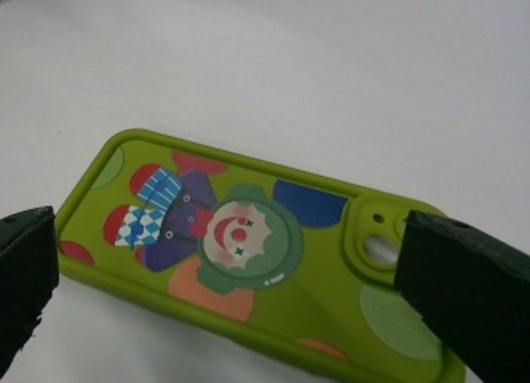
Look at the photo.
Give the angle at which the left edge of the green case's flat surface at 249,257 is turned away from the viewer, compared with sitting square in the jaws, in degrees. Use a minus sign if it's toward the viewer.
3

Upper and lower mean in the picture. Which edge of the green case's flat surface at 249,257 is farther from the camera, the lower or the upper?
Upper.

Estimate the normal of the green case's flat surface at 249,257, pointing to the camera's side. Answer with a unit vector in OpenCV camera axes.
[0.12, -0.56, -0.82]

